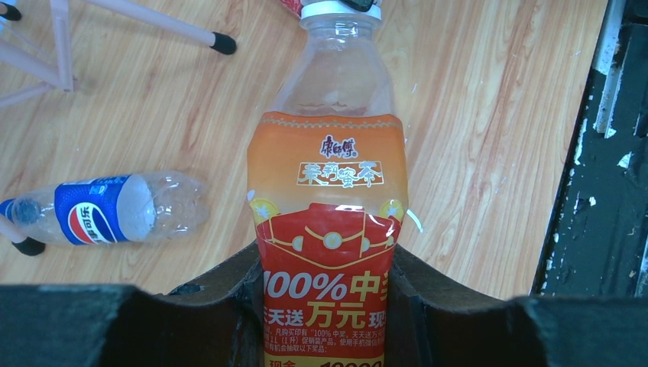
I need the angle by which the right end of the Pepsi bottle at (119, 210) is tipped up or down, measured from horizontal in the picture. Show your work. Ends: right (207, 203); left (0, 221)
Result: up by 5 deg
